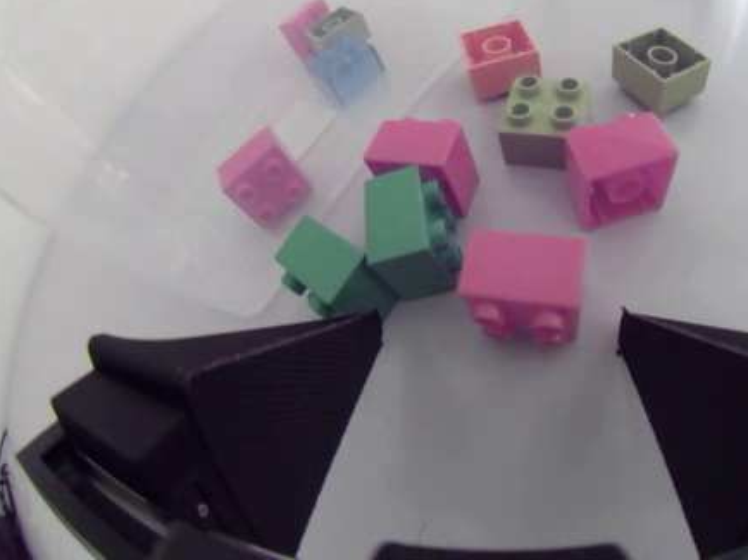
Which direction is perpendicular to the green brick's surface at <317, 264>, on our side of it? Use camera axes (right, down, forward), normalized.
(-0.42, -0.38, -0.82)
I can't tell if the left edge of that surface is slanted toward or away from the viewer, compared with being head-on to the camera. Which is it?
away from the viewer
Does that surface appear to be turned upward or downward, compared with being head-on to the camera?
upward
